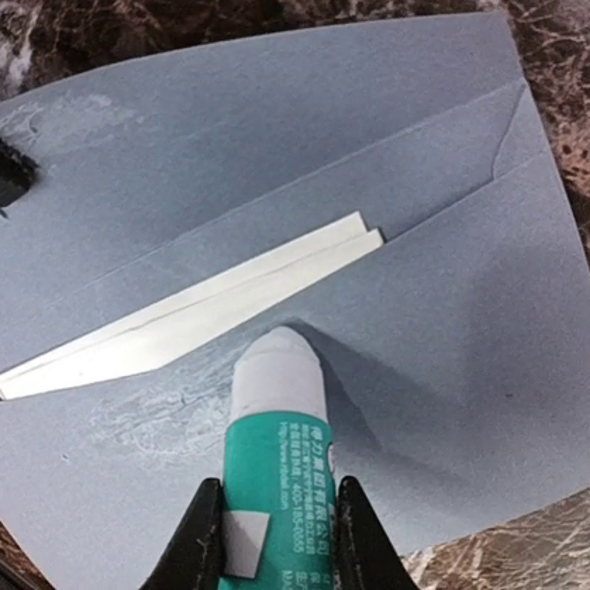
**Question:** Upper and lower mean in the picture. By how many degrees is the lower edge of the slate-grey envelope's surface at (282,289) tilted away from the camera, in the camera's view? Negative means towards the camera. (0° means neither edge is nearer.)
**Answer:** 17

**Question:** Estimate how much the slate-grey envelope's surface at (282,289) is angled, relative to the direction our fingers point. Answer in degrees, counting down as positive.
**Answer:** -13

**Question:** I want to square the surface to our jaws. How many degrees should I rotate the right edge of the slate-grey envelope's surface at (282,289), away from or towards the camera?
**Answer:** Turn it 11° away from the camera.

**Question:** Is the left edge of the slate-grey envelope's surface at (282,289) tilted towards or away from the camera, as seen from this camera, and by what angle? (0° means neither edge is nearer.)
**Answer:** 11° away.

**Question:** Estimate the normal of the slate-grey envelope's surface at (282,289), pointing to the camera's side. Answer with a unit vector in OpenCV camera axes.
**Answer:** [-0.15, 0.29, -0.94]

